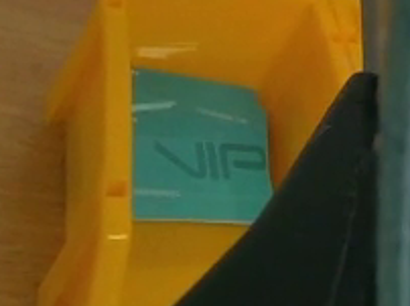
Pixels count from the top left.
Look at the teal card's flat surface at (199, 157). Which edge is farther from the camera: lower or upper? The upper edge.
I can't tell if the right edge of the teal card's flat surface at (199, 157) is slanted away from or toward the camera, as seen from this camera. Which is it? Away from the camera.
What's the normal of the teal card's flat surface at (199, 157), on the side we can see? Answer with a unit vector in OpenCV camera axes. (0.37, -0.56, -0.74)
